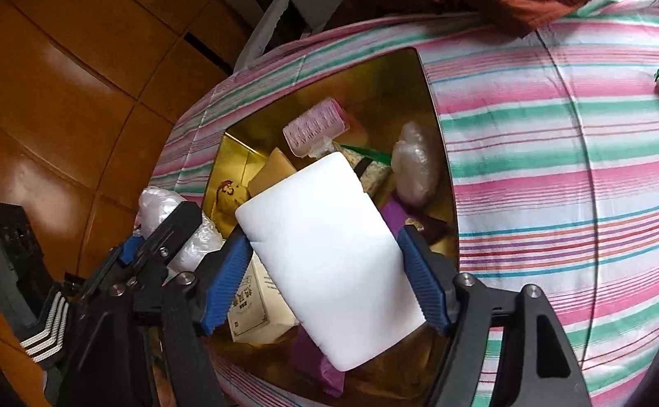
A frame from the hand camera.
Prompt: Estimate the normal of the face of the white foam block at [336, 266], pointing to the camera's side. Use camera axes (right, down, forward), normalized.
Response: [0.08, -0.10, -0.99]

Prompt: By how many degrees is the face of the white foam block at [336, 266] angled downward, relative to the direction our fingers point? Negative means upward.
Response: -30

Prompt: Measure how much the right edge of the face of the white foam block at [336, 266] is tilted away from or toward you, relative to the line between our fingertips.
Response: Away by 3 degrees

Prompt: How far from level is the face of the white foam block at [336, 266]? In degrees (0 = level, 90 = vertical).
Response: 41 degrees

